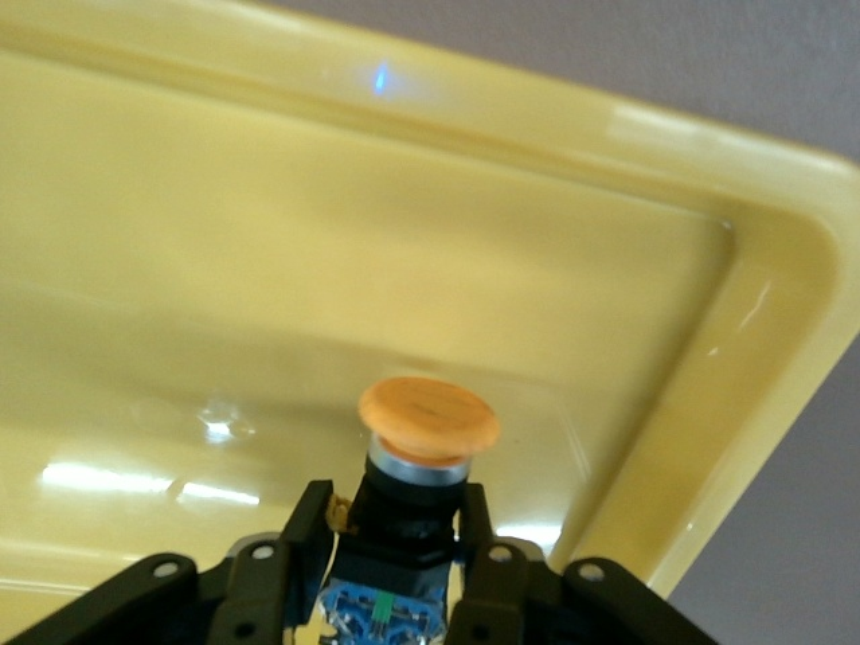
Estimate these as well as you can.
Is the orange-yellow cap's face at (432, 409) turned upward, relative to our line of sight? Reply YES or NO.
YES
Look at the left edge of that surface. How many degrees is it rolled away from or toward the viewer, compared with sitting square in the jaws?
toward the viewer by 12°
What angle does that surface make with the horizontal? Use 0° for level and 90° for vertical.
88°
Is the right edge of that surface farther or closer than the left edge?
farther
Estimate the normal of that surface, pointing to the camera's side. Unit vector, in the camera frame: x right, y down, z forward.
[0.19, -0.88, -0.43]
